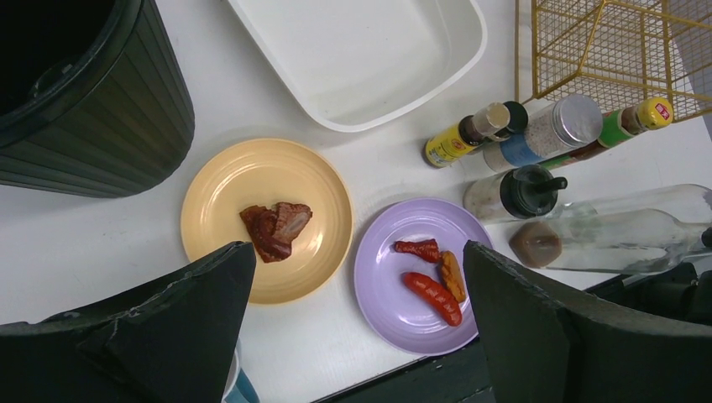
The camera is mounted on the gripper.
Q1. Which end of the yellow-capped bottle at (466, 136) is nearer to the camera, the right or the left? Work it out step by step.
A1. Ends: right (509, 111); left (426, 159)
Axis, left to right (right, down, forward): [0.31, -0.17, -0.94]
Result: right

